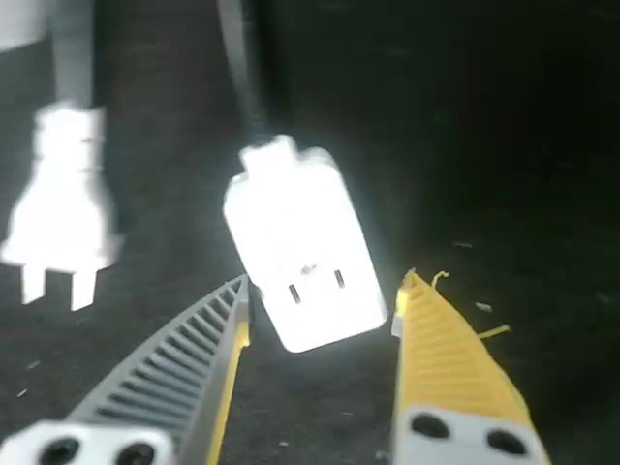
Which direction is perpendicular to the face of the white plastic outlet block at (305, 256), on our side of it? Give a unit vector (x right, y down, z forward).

(0.03, 0.36, -0.93)

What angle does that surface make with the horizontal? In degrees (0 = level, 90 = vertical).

7 deg

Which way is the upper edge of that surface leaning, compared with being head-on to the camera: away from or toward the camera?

toward the camera

